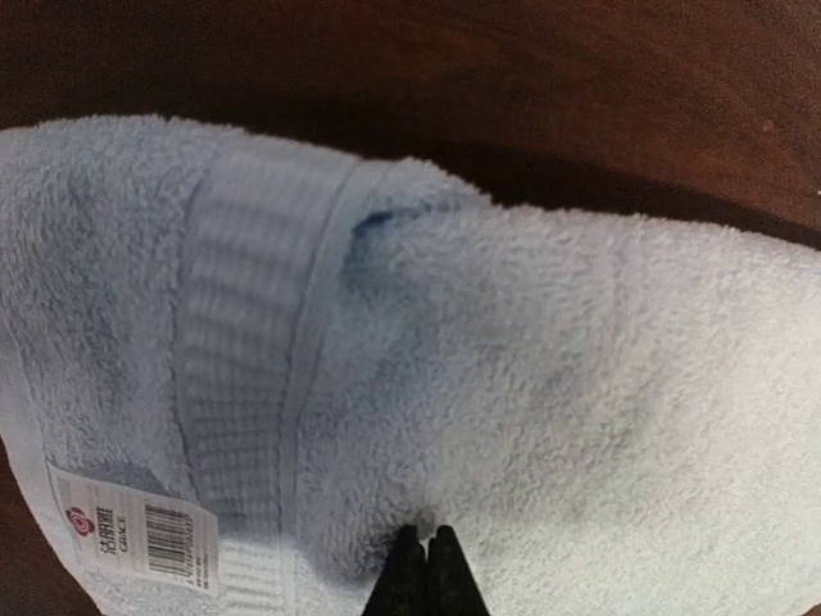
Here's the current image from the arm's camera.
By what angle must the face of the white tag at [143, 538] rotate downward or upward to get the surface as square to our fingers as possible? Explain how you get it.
Normal (right, down, forward): x=0.25, y=0.14, z=-0.96
Fingers: x=0.03, y=-0.38, z=0.92
Result: turn it 14° downward
